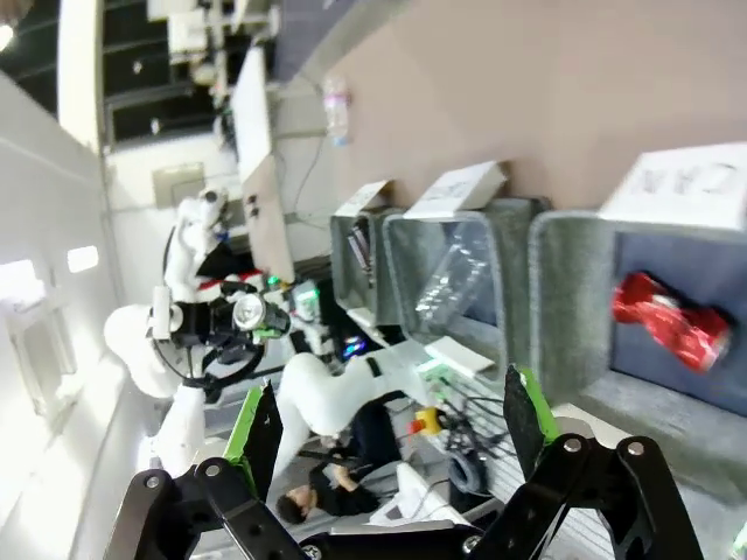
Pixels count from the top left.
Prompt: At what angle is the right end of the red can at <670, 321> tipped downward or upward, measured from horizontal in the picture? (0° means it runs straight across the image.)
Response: 33° downward

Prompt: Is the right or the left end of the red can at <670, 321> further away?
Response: the left end

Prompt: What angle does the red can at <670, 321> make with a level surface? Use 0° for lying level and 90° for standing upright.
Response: 1°

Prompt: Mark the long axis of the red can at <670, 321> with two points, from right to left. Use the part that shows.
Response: <722, 356> and <616, 287>

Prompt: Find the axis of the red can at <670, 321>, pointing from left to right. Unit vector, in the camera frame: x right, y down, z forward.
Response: [0.42, 0.43, -0.80]

